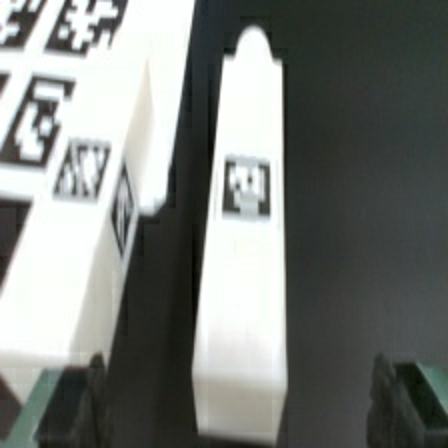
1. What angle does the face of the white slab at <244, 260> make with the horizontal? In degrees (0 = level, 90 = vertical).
3°
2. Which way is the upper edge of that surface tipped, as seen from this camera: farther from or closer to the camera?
farther
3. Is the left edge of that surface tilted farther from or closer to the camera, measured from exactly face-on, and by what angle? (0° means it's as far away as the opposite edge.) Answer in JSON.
{"direction": "closer", "degrees": 4}
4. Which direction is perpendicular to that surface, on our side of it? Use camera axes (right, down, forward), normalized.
(0.00, -0.66, -0.75)
